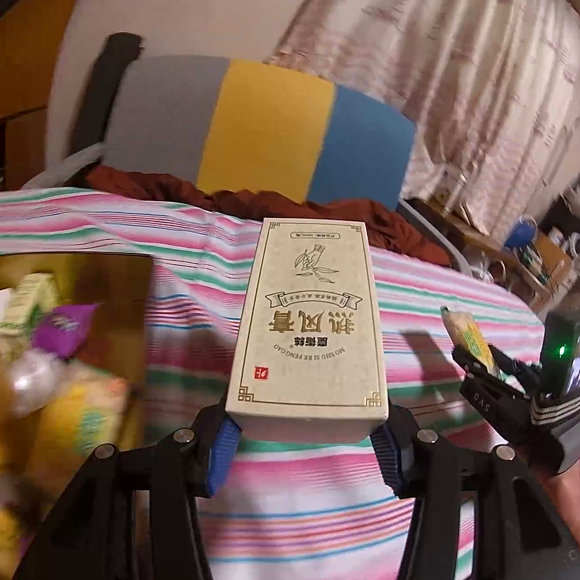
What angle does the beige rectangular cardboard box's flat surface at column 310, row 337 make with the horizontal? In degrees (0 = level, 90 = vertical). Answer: 23°
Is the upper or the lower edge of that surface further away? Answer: The upper edge
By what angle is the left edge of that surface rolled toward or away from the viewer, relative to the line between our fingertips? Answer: 1° toward the viewer
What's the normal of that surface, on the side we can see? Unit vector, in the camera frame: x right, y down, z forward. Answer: [-0.02, -0.62, -0.79]
